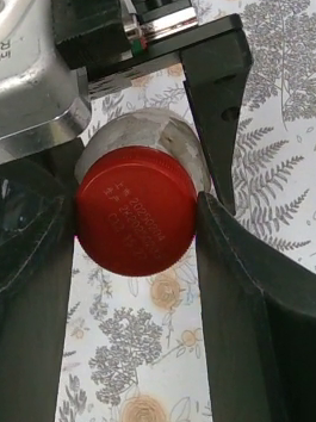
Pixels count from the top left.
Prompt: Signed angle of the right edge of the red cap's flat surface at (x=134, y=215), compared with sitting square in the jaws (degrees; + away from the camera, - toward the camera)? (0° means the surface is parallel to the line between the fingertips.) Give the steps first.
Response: Normal (right, down, forward): [-0.04, 0.36, -0.93]
Line between the fingertips: [1.00, 0.00, 0.03]
Result: -4

